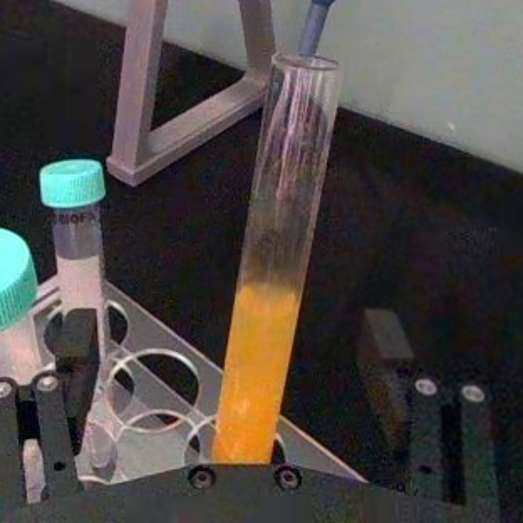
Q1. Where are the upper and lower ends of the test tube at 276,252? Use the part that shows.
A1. 312,57 and 236,466

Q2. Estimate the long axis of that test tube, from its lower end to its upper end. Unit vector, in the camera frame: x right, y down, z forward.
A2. (0.16, -0.86, -0.49)

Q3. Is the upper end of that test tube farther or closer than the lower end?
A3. Closer

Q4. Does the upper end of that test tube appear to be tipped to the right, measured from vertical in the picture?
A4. Yes

